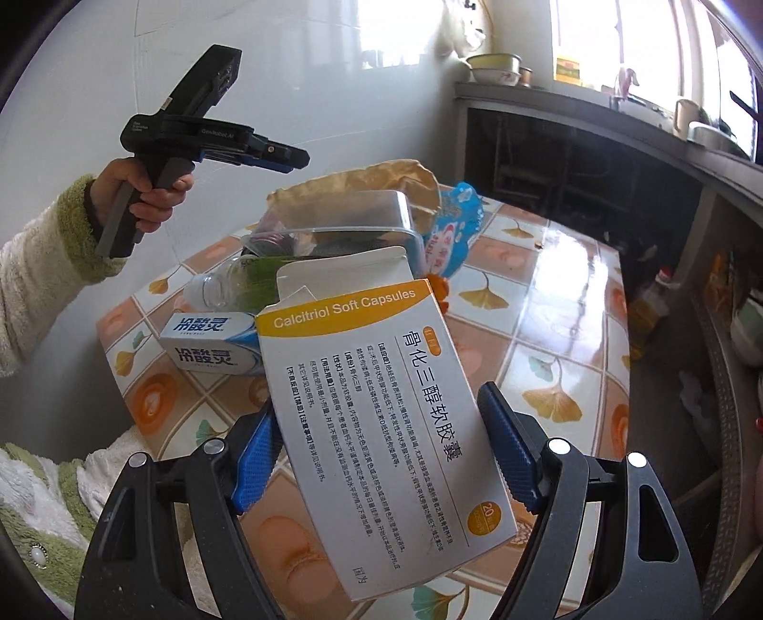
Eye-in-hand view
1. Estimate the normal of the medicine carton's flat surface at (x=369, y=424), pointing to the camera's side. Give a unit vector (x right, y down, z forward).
x=0.06, y=-0.47, z=-0.88
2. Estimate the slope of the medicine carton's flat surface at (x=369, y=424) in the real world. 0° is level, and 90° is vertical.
23 deg
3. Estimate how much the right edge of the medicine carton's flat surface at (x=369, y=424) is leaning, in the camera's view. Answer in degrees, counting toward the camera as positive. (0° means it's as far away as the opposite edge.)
-1
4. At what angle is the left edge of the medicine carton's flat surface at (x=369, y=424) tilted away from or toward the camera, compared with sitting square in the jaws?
4 deg toward
